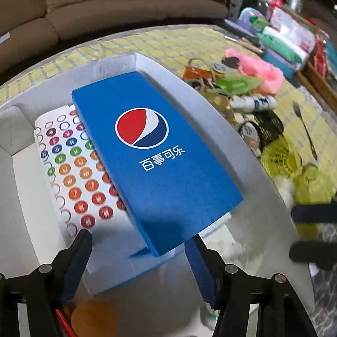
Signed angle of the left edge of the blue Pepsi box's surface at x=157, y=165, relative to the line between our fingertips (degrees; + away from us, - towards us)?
0

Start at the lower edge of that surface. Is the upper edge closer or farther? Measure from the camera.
Farther

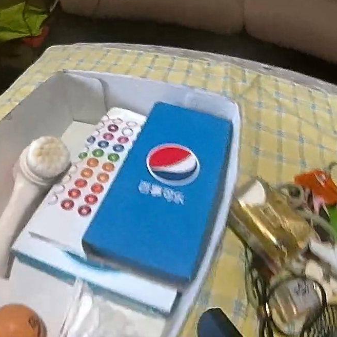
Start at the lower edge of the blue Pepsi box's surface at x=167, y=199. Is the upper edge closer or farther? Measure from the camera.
Farther

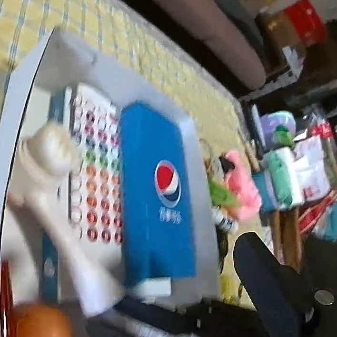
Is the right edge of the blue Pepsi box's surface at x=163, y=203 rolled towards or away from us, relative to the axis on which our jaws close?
Away

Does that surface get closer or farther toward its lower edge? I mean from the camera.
Closer

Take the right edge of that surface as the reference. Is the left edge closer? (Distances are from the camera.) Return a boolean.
True

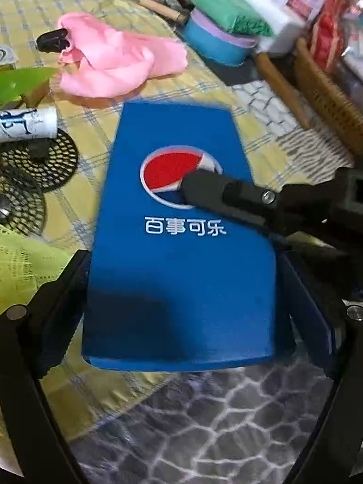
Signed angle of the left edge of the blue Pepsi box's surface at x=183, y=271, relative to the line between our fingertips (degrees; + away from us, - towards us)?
-3

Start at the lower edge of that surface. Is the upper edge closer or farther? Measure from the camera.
Farther

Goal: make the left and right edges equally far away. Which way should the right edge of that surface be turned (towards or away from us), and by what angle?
Turn it 3 deg towards us

